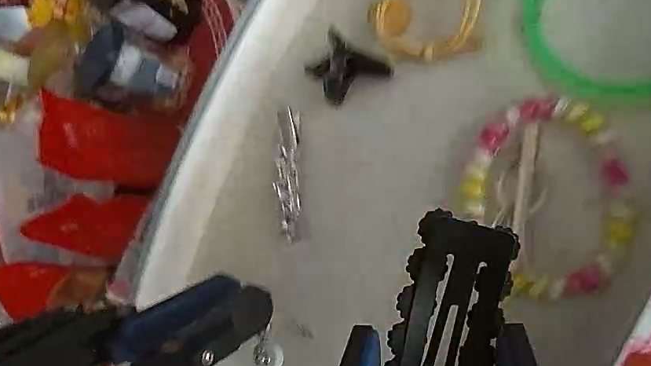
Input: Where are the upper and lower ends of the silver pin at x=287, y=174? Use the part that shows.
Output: x=288, y=107 and x=289, y=242
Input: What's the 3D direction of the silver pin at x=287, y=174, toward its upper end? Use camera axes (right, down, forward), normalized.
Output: x=-0.04, y=-0.97, z=0.23
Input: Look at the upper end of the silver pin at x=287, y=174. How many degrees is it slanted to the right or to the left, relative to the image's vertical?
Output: 1 degree to the left
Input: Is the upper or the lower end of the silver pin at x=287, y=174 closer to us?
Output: The lower end
